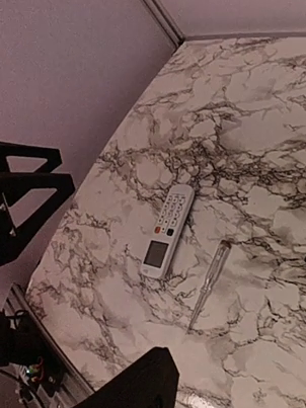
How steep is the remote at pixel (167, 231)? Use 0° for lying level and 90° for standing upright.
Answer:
0 degrees
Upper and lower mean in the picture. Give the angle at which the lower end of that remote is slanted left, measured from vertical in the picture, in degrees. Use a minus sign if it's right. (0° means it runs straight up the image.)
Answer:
20
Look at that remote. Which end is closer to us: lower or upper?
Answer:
lower
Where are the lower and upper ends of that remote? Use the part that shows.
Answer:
(150, 278) and (185, 184)
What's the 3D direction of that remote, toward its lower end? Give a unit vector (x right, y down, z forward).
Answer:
x=-0.38, y=0.89, z=-0.26
